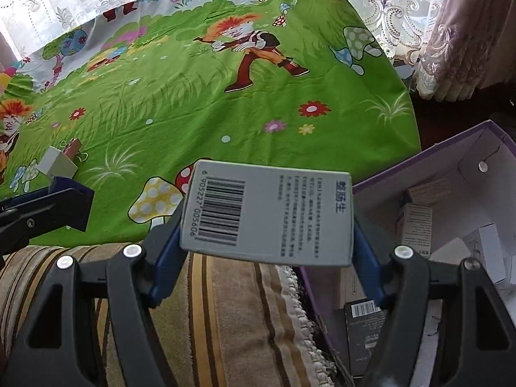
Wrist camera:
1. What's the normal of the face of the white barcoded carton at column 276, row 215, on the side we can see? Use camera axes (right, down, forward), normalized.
(-0.04, -0.29, -0.96)
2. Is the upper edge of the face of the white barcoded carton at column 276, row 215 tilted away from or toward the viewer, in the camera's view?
Away.
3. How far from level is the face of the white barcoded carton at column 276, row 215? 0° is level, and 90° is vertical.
12°.
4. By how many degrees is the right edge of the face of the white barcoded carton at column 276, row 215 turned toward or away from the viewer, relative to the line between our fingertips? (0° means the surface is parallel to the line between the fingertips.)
0°.
